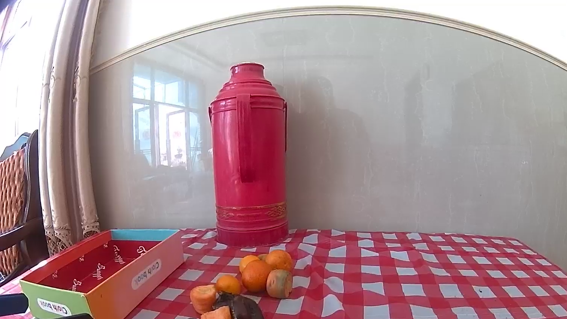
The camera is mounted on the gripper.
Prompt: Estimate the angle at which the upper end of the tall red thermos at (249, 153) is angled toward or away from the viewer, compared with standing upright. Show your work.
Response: Ends: upper (248, 62); lower (254, 245)
Axis, lower to upper (right, down, forward): [-0.02, -1.00, -0.05]
Up: [-0.03, -1.00, -0.03]
Result: Toward the viewer by 1°.

